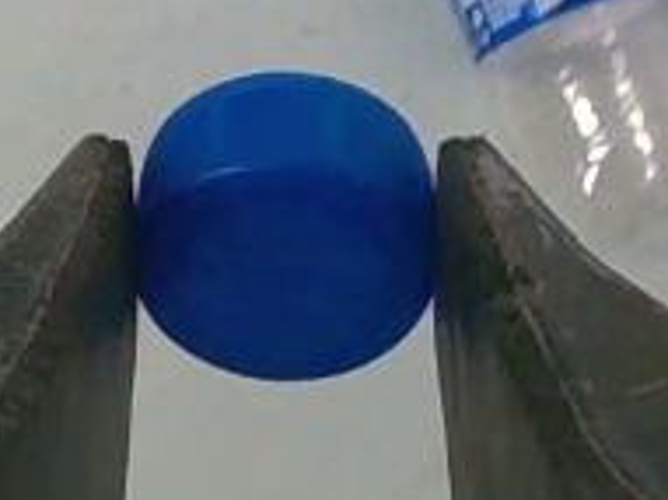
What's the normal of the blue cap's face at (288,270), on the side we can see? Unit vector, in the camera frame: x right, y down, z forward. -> (0.04, 0.59, -0.80)
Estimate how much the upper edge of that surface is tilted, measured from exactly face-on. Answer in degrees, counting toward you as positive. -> 37
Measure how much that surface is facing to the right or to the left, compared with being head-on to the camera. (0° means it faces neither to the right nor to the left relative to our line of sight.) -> Right by 1 degree.
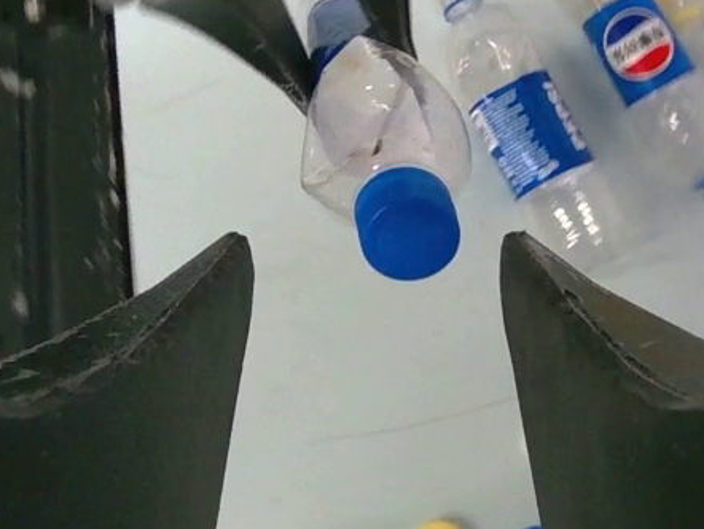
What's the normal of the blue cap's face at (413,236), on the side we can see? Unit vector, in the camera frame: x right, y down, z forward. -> (0.05, 0.45, -0.89)
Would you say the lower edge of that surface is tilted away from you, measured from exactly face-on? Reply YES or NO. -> YES
